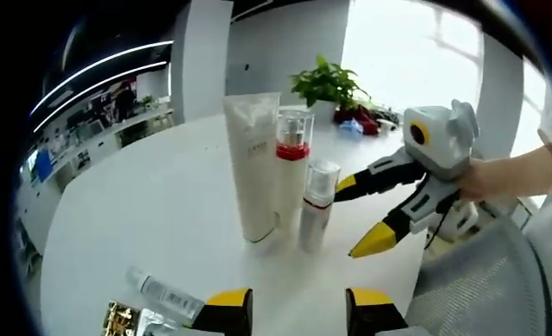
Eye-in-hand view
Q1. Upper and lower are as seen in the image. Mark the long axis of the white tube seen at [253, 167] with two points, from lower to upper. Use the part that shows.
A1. [260, 242] and [251, 94]

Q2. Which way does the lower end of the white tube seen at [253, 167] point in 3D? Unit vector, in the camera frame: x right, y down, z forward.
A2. [0.00, 0.90, 0.43]

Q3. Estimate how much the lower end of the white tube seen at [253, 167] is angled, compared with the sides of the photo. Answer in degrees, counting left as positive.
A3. -3

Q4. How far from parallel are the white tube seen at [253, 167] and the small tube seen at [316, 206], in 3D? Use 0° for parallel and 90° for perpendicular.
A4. 3 degrees

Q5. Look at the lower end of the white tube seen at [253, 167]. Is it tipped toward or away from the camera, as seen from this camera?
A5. Away from the camera

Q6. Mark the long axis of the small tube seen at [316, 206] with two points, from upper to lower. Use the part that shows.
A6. [324, 160] and [308, 252]

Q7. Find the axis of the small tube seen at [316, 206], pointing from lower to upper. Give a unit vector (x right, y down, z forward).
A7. [0.03, -0.92, -0.38]

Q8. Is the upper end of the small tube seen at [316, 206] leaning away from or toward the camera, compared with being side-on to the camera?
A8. Toward the camera

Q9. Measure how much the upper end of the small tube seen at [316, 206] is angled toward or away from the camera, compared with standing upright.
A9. Away from the camera by 4 degrees

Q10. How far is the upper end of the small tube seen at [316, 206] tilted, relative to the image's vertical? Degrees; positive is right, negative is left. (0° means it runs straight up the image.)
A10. 10

